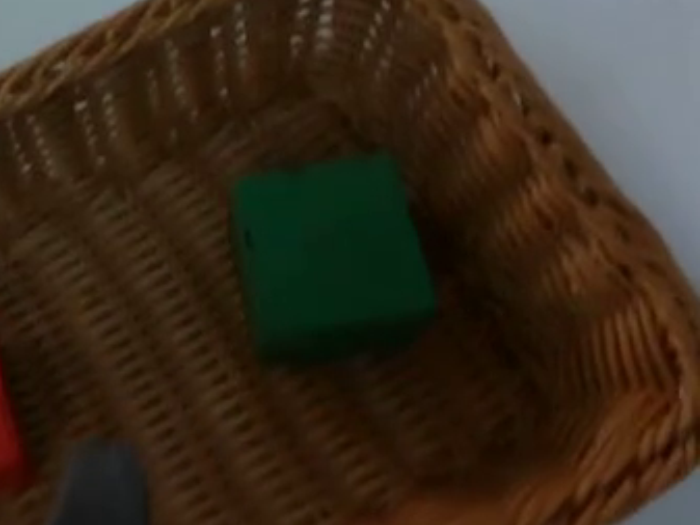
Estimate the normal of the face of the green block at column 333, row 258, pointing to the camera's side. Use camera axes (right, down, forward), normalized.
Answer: (0.14, -0.30, -0.94)
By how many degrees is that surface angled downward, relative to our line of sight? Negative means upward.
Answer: -18
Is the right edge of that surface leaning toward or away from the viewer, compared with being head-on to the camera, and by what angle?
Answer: Away by 8°.
